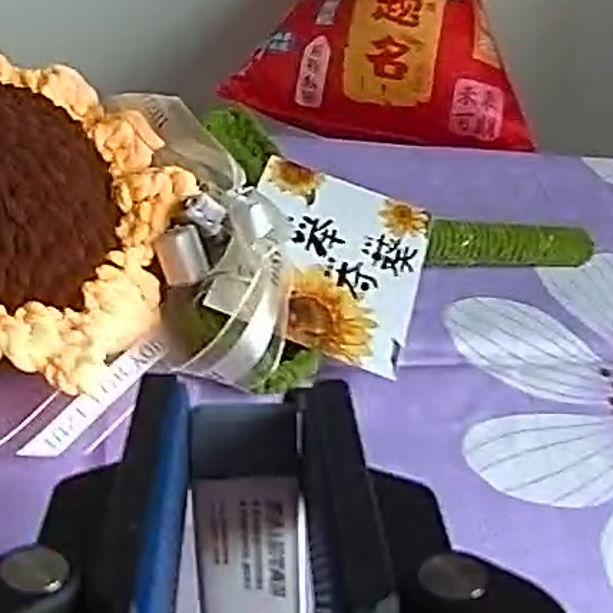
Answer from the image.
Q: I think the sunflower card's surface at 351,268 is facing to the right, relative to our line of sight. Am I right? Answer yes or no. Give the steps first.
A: Normal (right, down, forward): [0.26, -0.59, -0.76]
Result: yes
